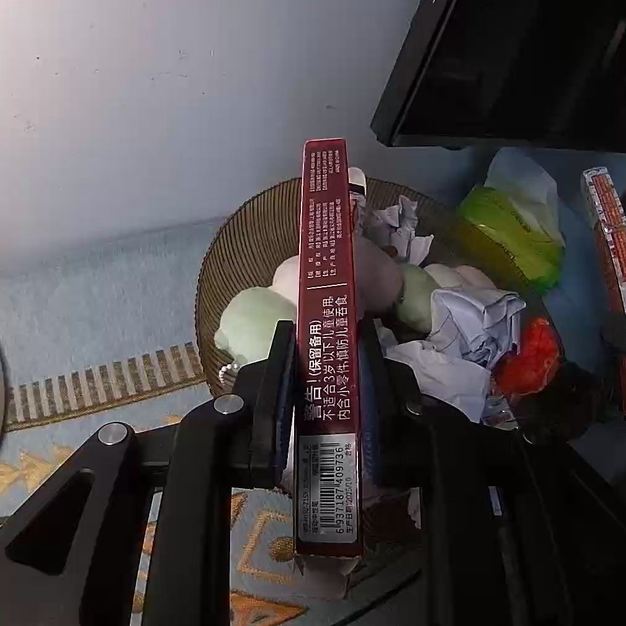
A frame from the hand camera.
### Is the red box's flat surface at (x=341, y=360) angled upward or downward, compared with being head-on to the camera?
up

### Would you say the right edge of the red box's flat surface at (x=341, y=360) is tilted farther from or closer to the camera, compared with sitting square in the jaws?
closer

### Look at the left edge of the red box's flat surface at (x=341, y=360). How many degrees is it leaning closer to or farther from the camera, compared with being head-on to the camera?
farther by 8°

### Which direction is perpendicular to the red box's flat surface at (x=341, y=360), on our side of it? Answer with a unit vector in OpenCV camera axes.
[-0.19, -0.41, -0.89]

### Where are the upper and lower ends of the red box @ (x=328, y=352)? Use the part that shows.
(x=326, y=138) and (x=328, y=561)

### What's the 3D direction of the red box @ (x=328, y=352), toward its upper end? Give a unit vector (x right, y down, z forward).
[0.01, -0.91, 0.42]

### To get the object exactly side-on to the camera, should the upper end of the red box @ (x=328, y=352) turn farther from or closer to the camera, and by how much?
turn it closer to the camera by 26°

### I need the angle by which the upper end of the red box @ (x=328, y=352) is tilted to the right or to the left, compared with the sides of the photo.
0°

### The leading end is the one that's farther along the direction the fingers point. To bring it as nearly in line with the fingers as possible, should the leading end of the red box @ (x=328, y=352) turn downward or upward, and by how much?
turn it down by 38°

